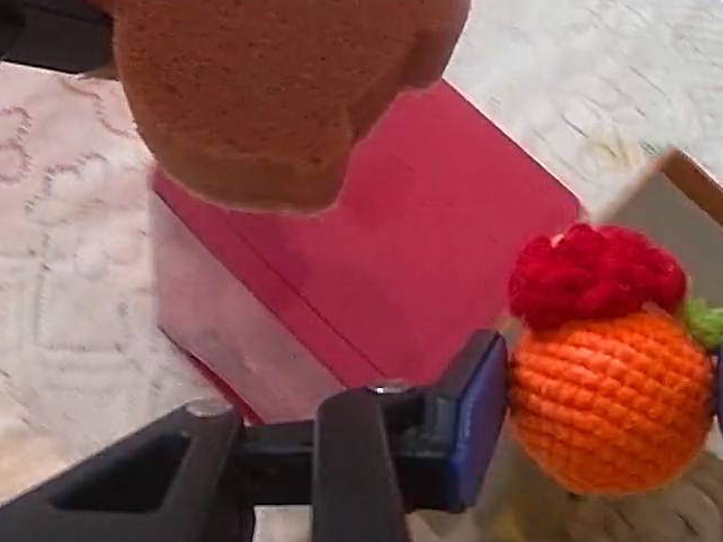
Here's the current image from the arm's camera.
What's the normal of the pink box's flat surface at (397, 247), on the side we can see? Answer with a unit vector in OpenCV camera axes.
x=0.17, y=-0.45, z=-0.88
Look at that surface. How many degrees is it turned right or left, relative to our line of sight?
Right by 14°
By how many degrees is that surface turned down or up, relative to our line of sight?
Up by 29°
